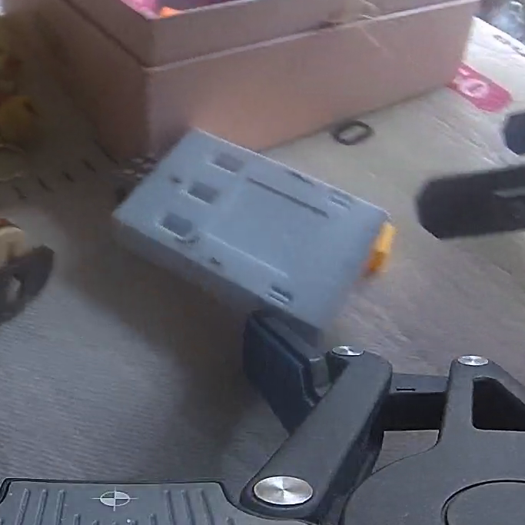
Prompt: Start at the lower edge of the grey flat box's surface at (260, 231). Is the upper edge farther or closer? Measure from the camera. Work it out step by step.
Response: Normal (right, down, forward): [0.03, -0.50, -0.87]
Result: farther

